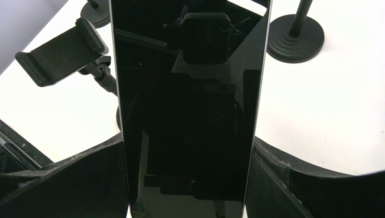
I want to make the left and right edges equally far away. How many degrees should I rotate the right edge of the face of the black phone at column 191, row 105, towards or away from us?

Turn it 1 deg away from us.

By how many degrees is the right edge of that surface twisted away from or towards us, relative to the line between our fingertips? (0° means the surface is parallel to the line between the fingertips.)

1 deg towards us.

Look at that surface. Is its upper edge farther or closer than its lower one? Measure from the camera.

Closer.

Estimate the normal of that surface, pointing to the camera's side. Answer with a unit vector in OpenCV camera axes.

[-0.02, 0.31, -0.95]

